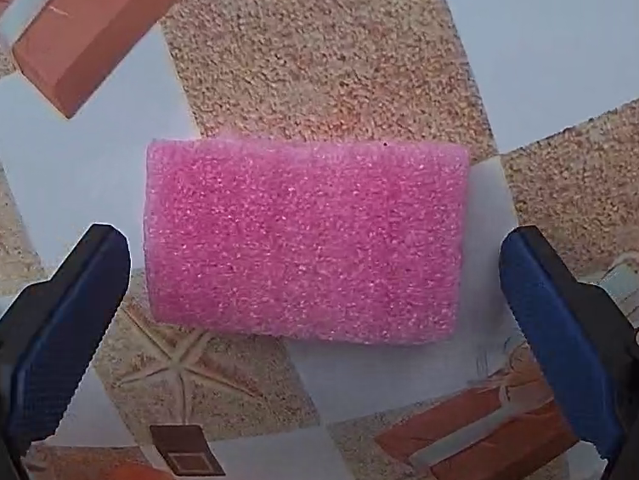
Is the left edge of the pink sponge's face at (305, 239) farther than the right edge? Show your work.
Normal (right, down, forward): x=-0.12, y=0.28, z=-0.95
Result: Yes.

